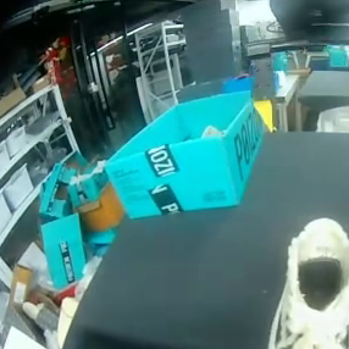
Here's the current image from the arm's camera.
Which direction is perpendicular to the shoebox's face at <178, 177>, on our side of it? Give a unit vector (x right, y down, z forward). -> (-0.34, 0.52, -0.78)
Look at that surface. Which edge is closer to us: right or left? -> Right.
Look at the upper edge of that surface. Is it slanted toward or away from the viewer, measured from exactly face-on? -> Toward.
